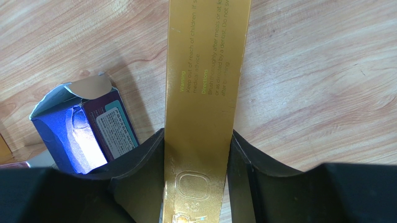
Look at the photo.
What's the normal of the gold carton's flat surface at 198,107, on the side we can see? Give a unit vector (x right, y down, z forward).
x=-0.05, y=0.30, z=-0.95
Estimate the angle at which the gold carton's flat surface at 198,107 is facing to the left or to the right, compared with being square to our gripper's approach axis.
Left by 3 deg
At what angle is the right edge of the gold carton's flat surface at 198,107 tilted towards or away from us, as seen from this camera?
Towards by 3 deg
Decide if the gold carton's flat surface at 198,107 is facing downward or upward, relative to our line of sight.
Down
